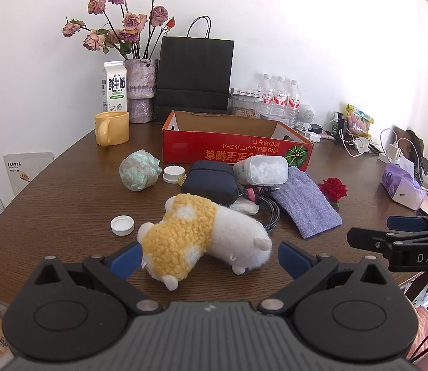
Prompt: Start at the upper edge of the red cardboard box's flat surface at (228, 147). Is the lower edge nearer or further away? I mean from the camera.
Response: further away

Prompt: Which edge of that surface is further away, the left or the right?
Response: the right edge

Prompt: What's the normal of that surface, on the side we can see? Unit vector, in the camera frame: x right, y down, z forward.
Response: (0.09, 0.53, -0.84)

